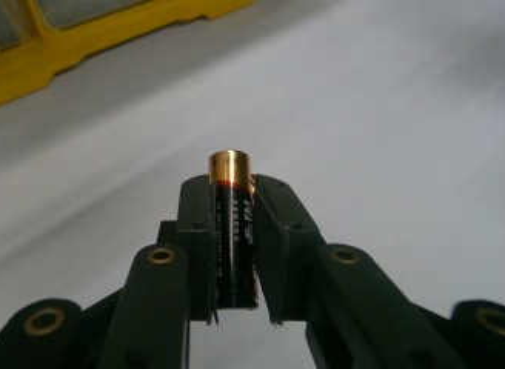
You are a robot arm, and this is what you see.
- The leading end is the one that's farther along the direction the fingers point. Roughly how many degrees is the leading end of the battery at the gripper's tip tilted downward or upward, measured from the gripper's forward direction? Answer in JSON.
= {"direction": "up", "degrees": 57}
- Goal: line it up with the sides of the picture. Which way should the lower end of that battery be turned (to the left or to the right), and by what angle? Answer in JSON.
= {"turn": "left", "degrees": 4}
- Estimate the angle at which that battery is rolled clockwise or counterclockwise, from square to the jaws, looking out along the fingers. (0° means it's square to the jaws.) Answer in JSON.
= {"direction": "CCW", "degrees": 3}
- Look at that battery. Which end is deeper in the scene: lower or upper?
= the upper end
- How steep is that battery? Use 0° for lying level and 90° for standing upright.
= 15 degrees
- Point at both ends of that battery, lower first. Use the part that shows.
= x=238, y=308 and x=227, y=151
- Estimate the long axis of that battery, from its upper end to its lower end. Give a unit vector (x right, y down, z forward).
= x=0.09, y=0.96, z=-0.26
